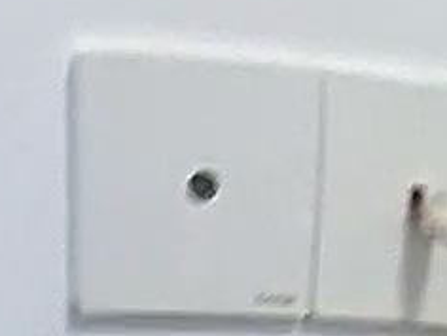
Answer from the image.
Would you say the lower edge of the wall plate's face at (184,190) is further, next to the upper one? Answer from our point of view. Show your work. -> Normal (right, down, forward): [0.37, 0.18, -0.91]
Result: yes
